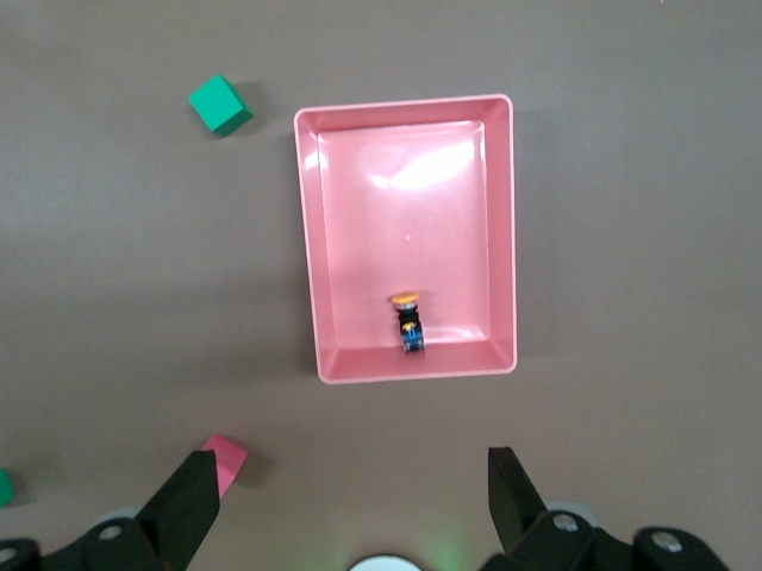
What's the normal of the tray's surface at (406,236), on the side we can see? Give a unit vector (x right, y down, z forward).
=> (-0.03, 0.19, -0.98)
